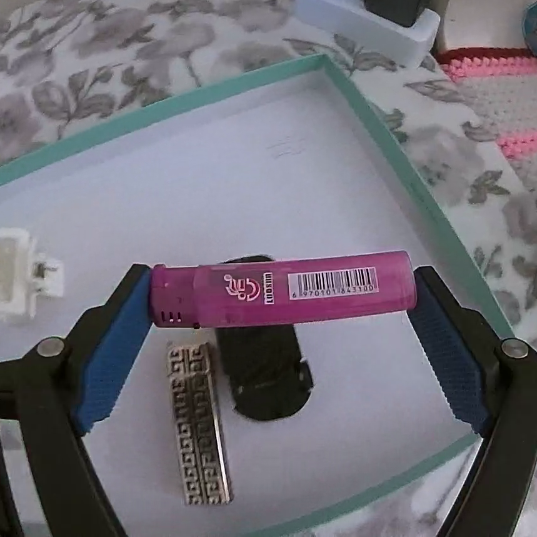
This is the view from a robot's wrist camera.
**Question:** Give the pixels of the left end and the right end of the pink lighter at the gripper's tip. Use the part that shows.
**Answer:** column 147, row 301 and column 413, row 277

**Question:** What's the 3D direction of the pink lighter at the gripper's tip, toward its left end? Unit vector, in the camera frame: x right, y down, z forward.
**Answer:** [-1.00, 0.09, 0.03]

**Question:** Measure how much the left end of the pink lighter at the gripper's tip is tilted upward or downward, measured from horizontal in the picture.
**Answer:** 5° down

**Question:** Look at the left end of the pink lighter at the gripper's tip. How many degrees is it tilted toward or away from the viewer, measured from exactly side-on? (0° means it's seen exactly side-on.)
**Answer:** 1° away

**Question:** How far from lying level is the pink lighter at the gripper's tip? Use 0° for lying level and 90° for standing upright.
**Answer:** 1°

